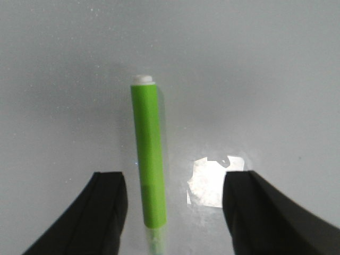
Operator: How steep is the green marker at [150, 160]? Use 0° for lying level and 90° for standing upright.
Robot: 2 degrees
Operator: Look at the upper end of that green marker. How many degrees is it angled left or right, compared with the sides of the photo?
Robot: 5 degrees left
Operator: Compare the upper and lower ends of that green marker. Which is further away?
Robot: the lower end
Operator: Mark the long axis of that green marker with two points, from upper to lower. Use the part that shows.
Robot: [142, 75] and [158, 254]
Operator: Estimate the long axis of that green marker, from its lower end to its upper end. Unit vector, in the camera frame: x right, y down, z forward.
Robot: [-0.07, -0.97, -0.21]
